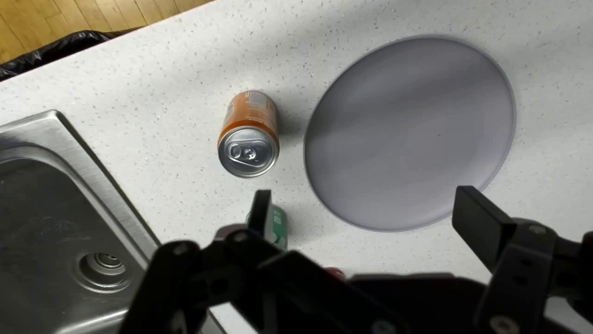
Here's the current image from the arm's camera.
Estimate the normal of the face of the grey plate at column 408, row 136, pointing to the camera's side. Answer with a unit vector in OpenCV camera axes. x=0.08, y=0.48, z=-0.87
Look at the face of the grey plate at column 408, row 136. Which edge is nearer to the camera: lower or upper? upper
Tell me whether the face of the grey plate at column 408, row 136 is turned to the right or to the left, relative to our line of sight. right
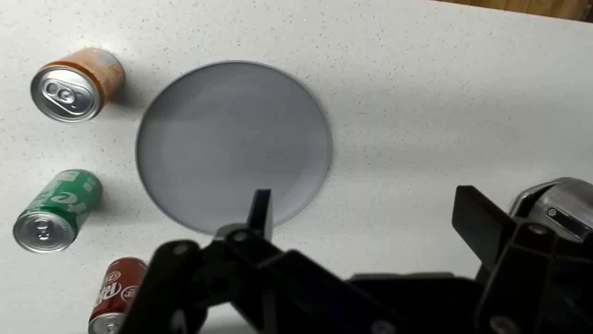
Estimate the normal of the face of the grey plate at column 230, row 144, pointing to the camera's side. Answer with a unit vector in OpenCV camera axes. x=0.25, y=0.44, z=-0.86
